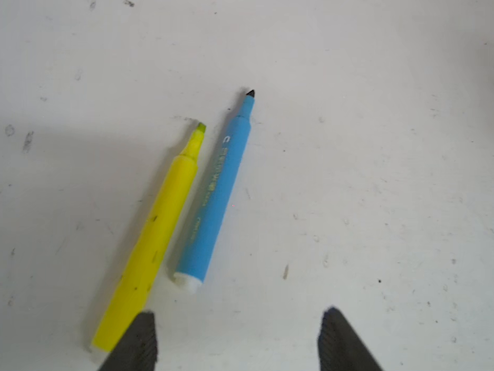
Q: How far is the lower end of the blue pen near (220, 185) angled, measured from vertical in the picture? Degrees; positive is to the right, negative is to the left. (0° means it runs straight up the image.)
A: -18
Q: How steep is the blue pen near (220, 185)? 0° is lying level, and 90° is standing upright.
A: 1 degree
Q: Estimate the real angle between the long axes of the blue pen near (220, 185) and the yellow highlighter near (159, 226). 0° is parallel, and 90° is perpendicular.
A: 2 degrees
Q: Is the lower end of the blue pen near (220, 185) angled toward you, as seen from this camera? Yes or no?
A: yes
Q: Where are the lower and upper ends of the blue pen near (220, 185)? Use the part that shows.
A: (185, 290) and (251, 89)
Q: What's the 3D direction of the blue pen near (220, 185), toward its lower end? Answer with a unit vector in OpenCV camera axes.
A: [-0.28, 0.88, -0.38]
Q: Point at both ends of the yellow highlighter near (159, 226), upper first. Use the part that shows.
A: (202, 123) and (107, 352)
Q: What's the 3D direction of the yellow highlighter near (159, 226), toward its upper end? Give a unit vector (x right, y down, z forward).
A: [0.29, -0.87, 0.40]
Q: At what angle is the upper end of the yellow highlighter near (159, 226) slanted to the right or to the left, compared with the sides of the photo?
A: 23 degrees right
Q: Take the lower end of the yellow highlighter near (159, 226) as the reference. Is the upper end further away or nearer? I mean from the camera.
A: further away
